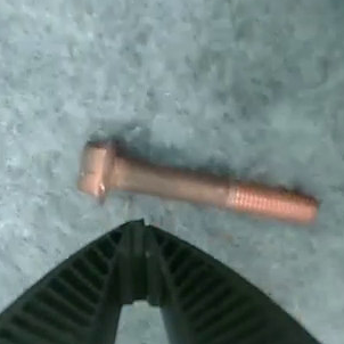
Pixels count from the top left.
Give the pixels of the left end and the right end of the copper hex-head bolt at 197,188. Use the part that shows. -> 80,167 and 317,210
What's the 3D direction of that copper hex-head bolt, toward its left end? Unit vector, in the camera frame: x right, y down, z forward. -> [-0.97, -0.18, -0.14]
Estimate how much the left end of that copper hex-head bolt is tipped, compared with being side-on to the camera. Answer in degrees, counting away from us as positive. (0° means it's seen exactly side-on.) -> -12
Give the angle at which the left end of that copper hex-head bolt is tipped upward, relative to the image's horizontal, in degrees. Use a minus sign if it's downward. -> 10
